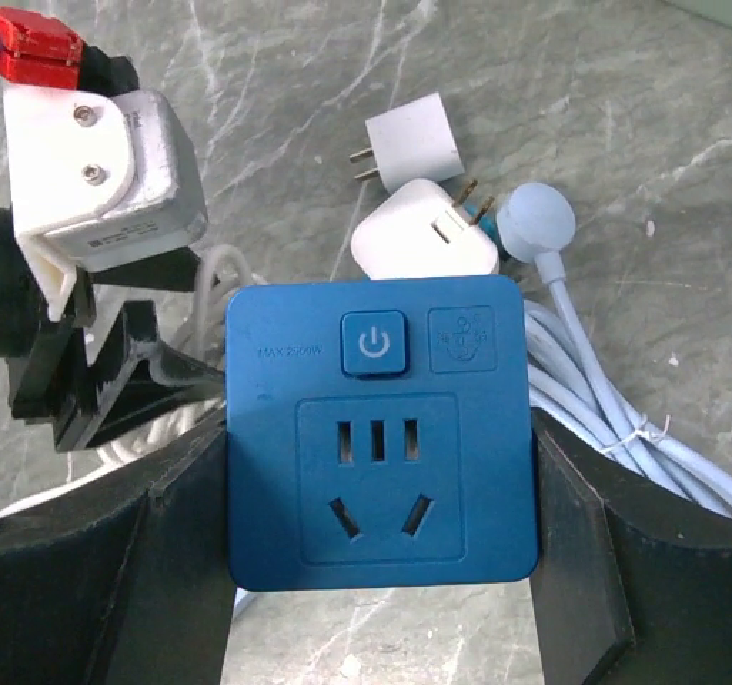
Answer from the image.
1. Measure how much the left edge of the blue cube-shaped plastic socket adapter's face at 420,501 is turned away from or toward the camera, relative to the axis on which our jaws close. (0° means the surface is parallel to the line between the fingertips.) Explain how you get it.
Normal (right, down, forward): (-0.08, -0.10, -0.99)
Line between the fingertips: (1.00, 0.00, -0.09)
Result: 0°
